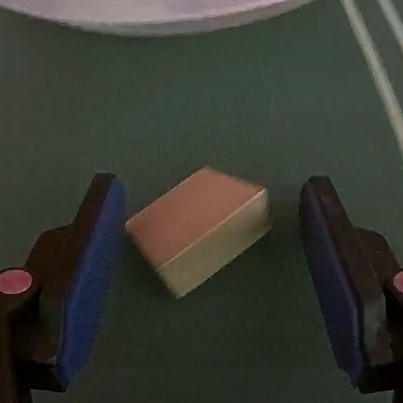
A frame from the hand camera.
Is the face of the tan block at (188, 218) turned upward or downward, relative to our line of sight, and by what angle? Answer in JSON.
{"direction": "up", "degrees": 34}
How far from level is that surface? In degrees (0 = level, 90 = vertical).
16°.
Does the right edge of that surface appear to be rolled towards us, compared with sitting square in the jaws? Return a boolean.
True
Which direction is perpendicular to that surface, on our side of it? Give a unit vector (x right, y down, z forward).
(-0.31, -0.56, -0.77)
